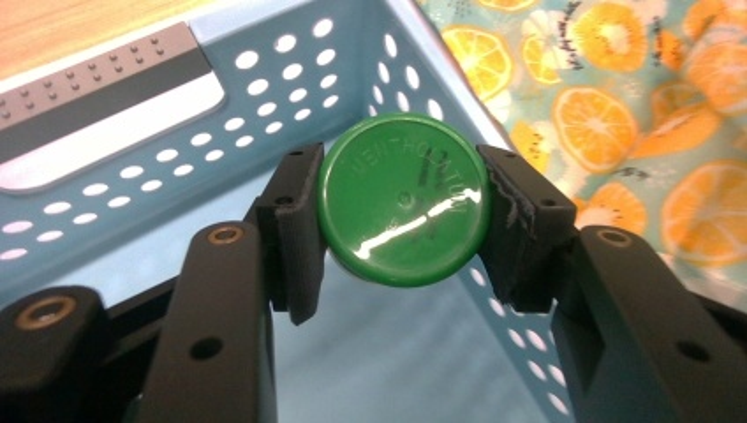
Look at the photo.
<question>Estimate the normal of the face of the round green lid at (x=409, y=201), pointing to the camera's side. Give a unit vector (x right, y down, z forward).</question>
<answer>(0.08, -0.16, -0.98)</answer>
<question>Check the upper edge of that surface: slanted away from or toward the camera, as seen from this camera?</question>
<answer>away from the camera</answer>
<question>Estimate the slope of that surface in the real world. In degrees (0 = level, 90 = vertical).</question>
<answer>6°</answer>
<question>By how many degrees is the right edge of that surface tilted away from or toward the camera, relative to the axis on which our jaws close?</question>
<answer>5° away from the camera</answer>
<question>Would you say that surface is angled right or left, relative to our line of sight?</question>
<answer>right</answer>
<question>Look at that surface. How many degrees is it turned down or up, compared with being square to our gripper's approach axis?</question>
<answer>27° up</answer>
